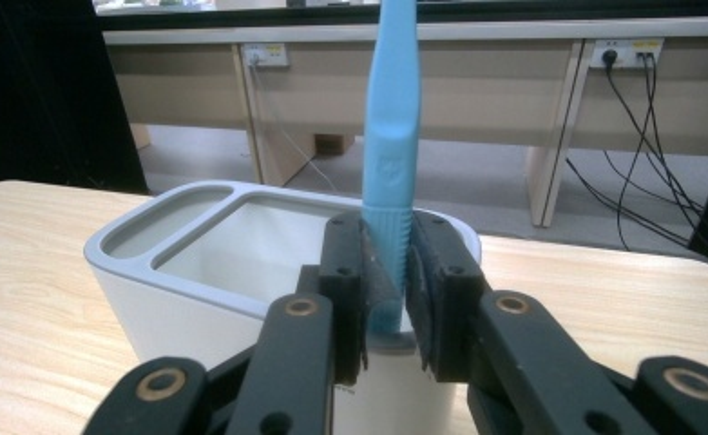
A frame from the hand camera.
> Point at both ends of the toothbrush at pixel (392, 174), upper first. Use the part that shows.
(391, 0) and (393, 333)
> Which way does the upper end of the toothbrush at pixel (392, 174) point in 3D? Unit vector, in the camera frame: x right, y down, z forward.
x=-0.03, y=-0.97, z=-0.25
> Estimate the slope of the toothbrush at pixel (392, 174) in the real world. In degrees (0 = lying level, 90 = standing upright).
74 deg
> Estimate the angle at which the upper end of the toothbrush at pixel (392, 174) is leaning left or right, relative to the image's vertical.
0 deg
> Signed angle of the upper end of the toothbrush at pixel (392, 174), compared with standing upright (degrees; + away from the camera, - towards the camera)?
16
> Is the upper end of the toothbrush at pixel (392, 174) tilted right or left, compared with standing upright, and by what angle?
Left by 1 deg
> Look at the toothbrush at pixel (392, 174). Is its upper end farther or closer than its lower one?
Closer
